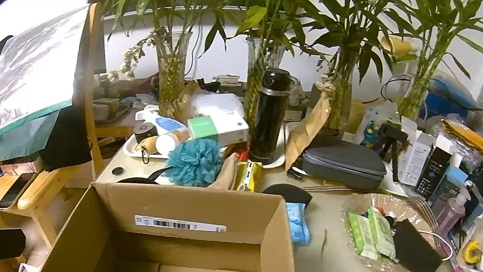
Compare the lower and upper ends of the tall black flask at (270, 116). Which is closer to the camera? Upper
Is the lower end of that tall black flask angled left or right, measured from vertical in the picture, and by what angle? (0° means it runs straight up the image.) 12 degrees left
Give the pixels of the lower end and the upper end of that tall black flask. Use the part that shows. (260, 163) and (280, 68)
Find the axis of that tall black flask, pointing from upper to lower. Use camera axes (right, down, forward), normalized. [-0.11, 0.87, 0.49]
